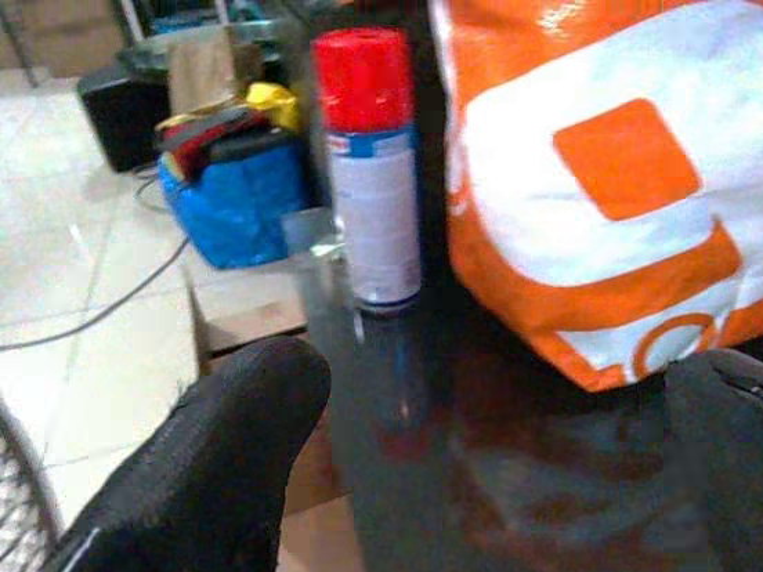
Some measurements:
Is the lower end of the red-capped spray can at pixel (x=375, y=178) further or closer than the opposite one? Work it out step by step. Ends: lower (x=390, y=311); upper (x=357, y=28)
Axis, upper to lower (right, down, forward): [0.10, 0.82, 0.57]
Result: further
